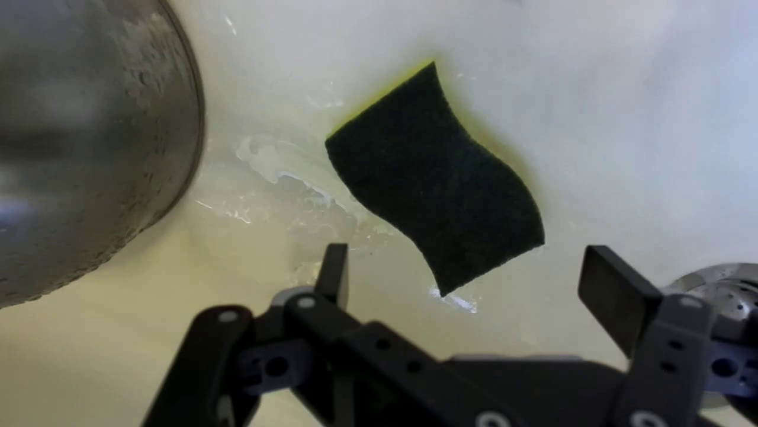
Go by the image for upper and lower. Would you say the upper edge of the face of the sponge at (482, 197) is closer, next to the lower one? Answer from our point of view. yep
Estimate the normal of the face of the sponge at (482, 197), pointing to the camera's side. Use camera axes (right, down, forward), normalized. (-0.11, 0.32, -0.94)
